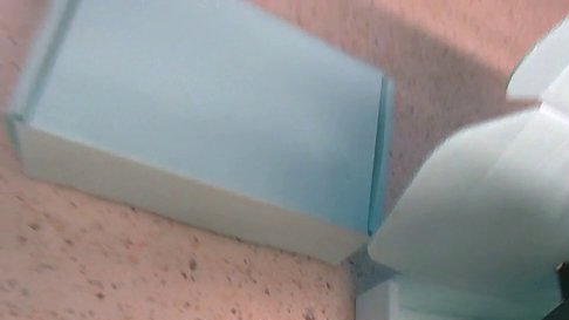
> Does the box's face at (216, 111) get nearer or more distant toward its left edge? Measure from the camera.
Nearer.
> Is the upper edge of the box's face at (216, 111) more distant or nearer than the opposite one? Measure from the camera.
More distant.
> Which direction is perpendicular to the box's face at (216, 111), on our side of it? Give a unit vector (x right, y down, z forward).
(0.34, -0.45, -0.82)
